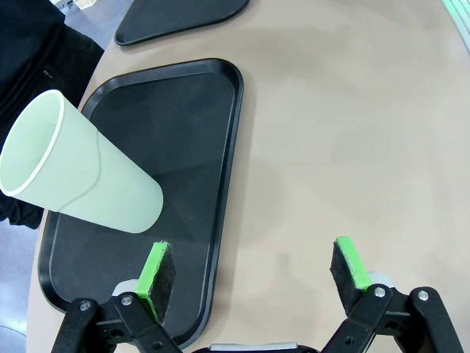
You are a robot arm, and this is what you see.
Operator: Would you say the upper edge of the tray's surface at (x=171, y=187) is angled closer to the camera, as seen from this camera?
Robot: No
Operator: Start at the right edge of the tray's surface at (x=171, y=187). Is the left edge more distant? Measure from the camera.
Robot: Yes
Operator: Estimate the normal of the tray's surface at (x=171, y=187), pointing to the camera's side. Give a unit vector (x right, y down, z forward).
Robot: (-0.31, -0.37, -0.88)
